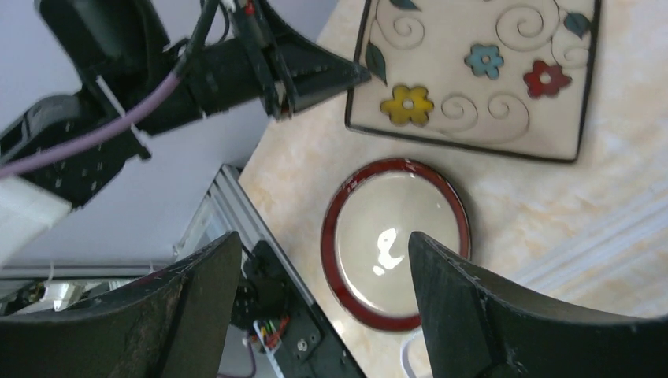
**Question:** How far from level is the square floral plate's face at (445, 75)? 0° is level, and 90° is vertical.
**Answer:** 43 degrees

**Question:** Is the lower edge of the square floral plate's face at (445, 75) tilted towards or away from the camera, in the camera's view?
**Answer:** towards

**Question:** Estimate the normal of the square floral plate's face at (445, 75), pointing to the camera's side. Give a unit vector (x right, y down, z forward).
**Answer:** (0.04, -0.11, -0.99)

